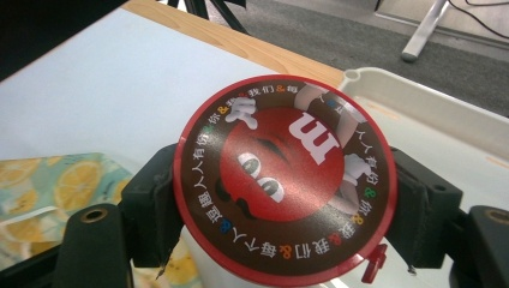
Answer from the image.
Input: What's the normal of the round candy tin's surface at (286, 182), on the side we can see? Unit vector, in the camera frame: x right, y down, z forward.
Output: (0.01, -0.41, -0.91)
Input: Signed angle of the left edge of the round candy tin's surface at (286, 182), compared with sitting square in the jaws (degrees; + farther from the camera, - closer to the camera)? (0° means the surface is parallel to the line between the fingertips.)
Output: 0
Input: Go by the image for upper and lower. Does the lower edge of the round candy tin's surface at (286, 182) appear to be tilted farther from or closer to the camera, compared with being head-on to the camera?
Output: Closer to the camera.
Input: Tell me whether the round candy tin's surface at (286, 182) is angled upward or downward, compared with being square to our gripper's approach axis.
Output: Upward.
